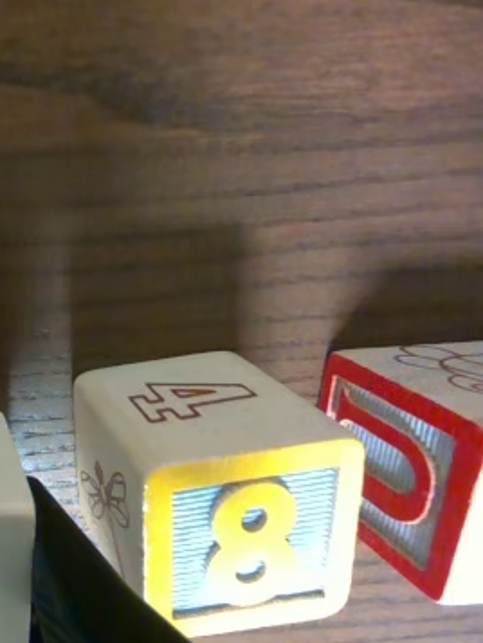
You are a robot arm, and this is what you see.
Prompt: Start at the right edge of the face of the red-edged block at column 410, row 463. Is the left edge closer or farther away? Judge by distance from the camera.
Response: Farther away.

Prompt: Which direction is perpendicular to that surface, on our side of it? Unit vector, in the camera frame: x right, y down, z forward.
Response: [-0.84, 0.05, -0.55]

